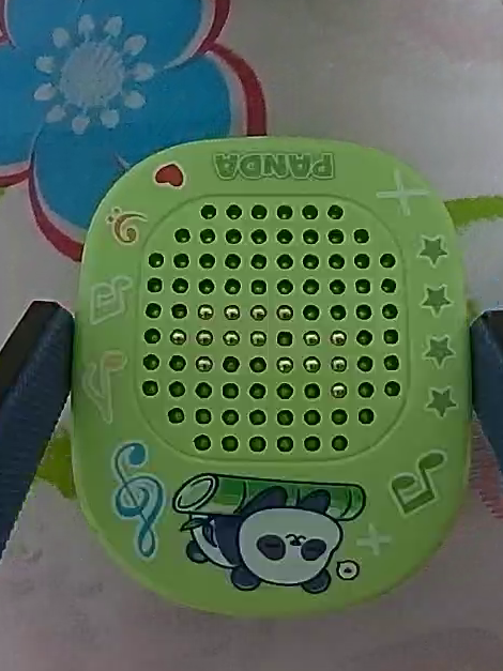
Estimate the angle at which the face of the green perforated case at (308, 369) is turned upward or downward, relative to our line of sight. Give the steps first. Normal (right, down, forward): [-0.03, -0.12, -0.99]
Result: up by 4 degrees
